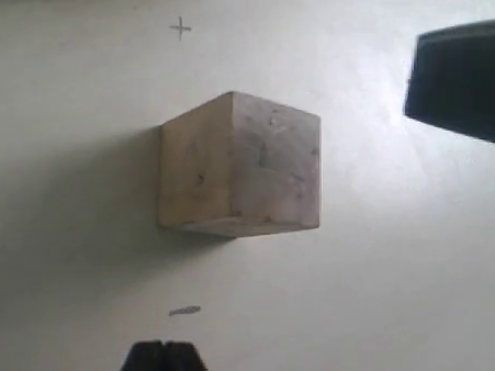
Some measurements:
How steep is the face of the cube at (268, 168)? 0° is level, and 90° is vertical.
3°.

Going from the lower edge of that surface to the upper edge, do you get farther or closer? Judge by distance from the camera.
Farther.

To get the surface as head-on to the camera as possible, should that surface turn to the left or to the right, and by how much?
Turn it 41° to the left.

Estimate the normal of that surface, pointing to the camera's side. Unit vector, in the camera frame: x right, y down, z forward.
[0.62, -0.14, -0.77]

